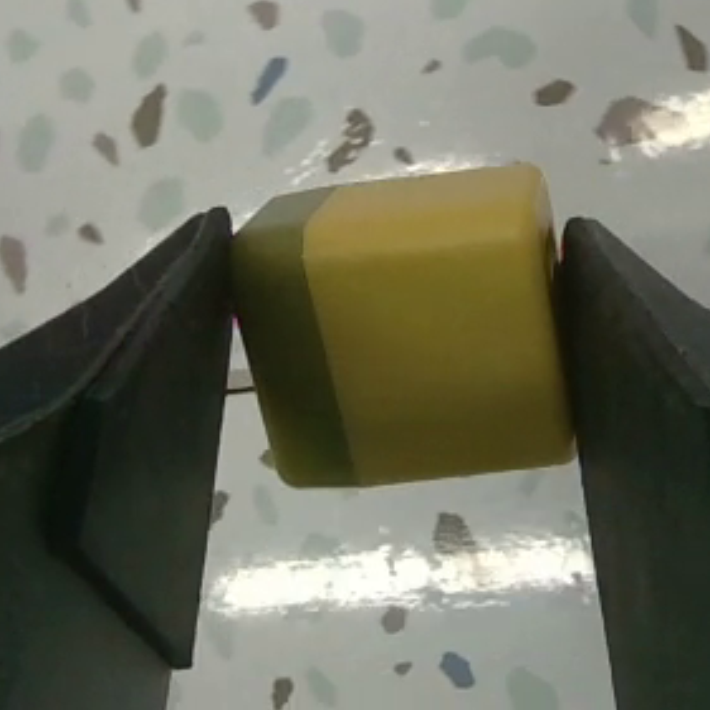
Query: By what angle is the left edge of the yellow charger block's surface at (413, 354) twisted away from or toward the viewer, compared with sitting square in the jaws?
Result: 7 deg away.
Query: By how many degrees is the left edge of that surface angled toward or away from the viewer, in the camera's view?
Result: 8 deg away.
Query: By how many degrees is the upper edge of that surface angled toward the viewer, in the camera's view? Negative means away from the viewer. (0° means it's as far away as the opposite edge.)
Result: 26
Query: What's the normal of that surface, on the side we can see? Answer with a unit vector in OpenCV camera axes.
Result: [-0.18, 0.43, -0.88]
